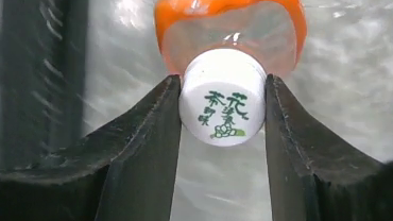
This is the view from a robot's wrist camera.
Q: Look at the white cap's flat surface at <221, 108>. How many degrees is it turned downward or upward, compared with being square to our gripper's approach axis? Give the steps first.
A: Normal (right, down, forward): (-0.09, 0.52, -0.85)
Fingers: (0.06, -0.87, 0.49)
Result: Up by 29 degrees.
